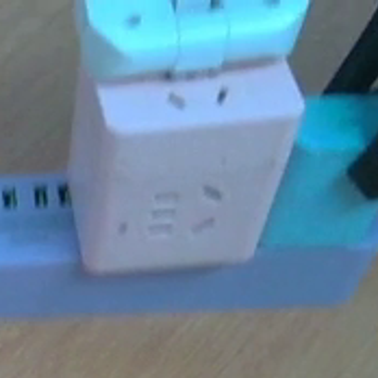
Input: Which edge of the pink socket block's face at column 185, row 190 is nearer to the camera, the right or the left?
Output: Left.
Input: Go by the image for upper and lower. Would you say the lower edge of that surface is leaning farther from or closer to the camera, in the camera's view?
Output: Farther.
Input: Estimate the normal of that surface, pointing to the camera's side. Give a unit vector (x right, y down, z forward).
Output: [0.25, 0.64, -0.72]
